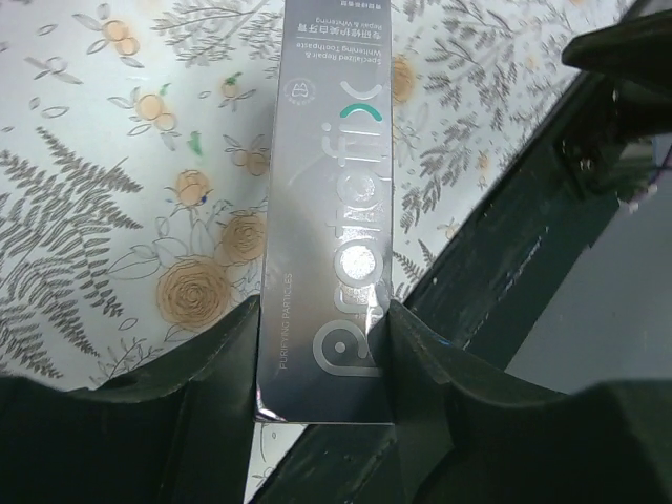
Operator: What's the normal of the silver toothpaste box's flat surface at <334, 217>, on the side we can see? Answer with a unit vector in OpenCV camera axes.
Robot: x=0.12, y=-0.28, z=-0.95
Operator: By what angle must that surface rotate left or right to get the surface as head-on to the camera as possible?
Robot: Turn it 7 degrees left
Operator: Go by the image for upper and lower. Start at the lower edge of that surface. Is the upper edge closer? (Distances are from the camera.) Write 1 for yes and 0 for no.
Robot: 0
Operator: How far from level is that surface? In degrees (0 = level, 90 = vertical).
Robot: 31 degrees
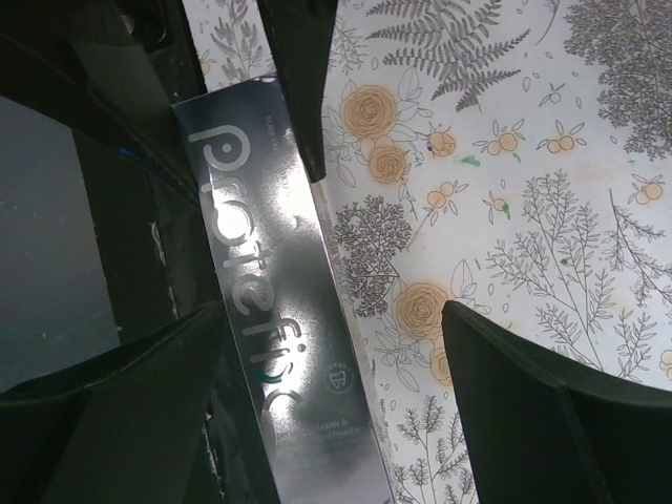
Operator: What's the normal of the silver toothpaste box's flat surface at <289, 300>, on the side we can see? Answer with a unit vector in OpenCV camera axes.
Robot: x=-0.08, y=0.05, z=-1.00
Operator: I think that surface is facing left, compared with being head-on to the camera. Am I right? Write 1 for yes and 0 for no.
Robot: 1
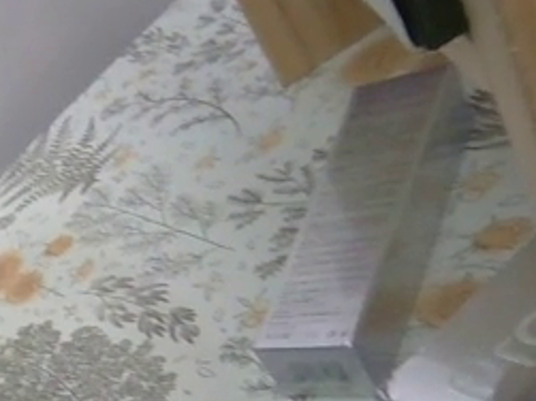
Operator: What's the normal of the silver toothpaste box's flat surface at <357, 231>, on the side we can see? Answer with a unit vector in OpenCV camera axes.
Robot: x=-0.41, y=-0.69, z=-0.60
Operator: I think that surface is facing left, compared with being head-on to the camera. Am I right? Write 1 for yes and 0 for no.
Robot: 1
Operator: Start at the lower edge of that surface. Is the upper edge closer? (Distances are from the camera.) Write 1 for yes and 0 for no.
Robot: 0
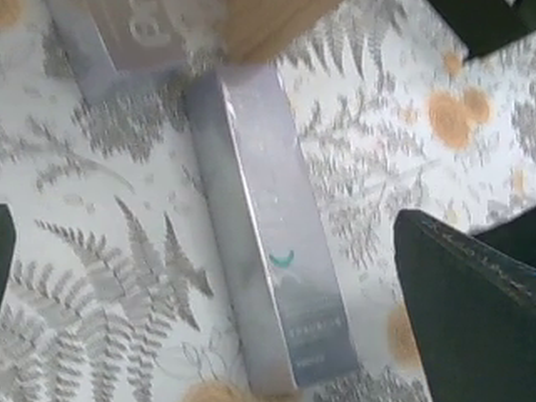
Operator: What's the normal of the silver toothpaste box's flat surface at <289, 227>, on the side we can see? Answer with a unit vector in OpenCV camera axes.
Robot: x=0.55, y=-0.27, z=-0.79
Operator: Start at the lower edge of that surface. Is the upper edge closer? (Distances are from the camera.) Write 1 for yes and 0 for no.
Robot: 0
